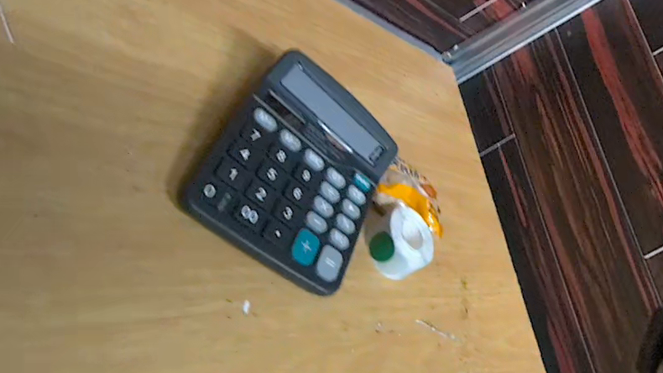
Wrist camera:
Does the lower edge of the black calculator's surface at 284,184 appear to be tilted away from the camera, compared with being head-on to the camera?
no
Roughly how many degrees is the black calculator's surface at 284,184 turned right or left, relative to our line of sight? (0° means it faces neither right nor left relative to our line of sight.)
right by 38°
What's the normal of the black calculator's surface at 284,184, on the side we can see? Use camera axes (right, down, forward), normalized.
[0.63, -0.32, -0.71]
